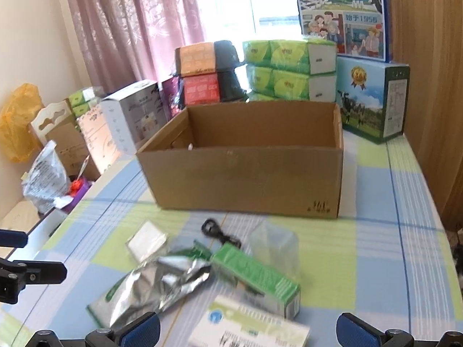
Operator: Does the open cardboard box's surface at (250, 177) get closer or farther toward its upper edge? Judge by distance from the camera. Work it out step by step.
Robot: Normal (right, down, forward): x=-0.27, y=0.57, z=-0.77
Result: closer
